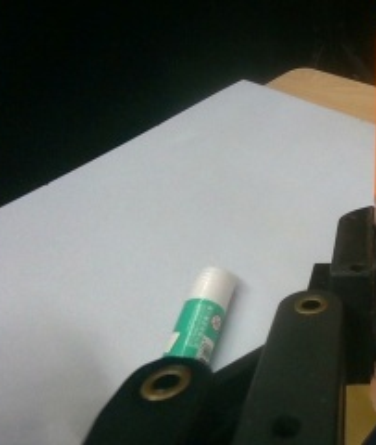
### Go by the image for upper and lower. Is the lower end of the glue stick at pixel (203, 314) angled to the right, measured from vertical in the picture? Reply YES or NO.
NO

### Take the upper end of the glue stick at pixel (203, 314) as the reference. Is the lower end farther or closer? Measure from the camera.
Closer

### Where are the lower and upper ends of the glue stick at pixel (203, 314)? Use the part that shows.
(185, 361) and (221, 269)

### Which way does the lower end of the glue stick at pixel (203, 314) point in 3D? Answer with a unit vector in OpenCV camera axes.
x=-0.34, y=0.71, z=-0.61

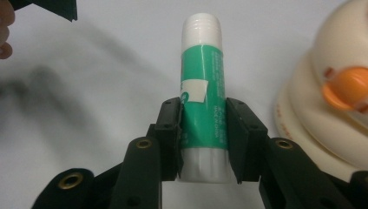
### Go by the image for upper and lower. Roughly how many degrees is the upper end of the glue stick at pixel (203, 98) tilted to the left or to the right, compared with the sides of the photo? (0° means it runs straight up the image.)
2° left

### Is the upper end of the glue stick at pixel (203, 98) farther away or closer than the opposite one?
Farther away

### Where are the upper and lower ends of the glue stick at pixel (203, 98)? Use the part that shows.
(200, 13) and (205, 182)

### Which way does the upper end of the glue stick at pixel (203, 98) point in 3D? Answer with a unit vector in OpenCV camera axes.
x=0.01, y=-0.93, z=0.38

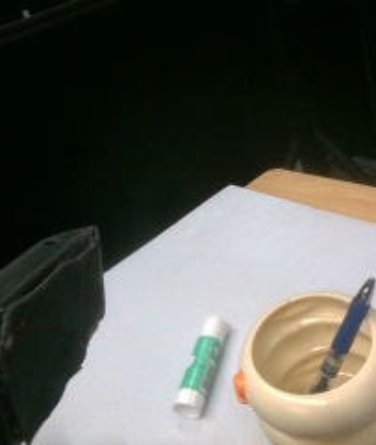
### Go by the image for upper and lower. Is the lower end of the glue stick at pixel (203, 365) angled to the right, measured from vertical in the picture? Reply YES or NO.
NO

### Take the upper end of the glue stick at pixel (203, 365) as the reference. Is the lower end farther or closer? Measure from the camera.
Closer

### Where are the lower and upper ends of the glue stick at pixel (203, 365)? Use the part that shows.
(185, 417) and (219, 318)

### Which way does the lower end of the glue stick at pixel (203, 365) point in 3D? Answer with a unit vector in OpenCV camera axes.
x=-0.33, y=0.58, z=-0.75

